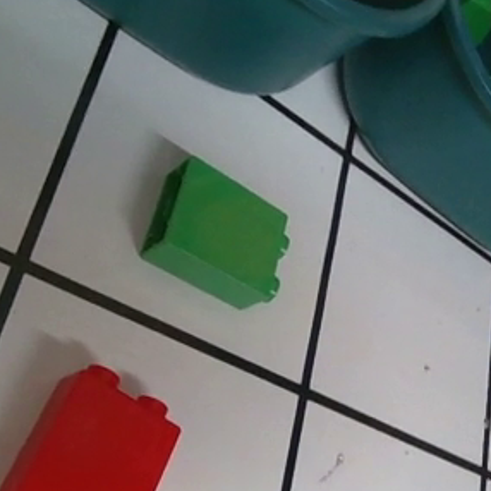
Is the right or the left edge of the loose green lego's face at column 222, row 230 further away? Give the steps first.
Normal (right, down, forward): x=0.56, y=-0.29, z=-0.78
Result: Right

